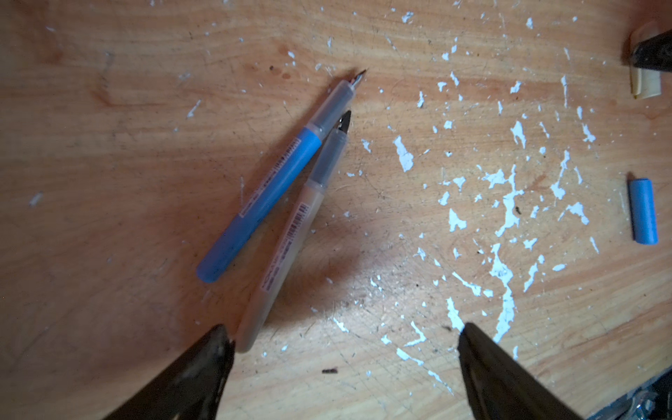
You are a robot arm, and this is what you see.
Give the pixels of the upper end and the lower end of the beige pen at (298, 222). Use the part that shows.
(350, 111) and (239, 352)

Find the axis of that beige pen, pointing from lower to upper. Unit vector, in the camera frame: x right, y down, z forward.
(0.43, -0.90, 0.05)

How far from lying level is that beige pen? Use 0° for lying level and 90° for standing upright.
0°

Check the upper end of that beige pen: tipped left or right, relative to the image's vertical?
Right

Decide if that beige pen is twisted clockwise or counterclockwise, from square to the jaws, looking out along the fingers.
Clockwise

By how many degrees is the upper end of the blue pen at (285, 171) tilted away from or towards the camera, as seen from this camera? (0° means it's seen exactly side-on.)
7° away

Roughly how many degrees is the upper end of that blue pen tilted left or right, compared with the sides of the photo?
37° right

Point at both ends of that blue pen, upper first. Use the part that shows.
(363, 68) and (202, 280)

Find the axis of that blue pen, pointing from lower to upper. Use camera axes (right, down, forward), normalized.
(0.60, -0.80, 0.10)

